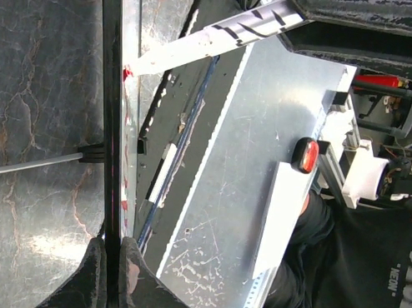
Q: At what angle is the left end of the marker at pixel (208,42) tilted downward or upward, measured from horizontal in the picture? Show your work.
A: Ends: left (125,70); right (304,10)
Result: down by 18°
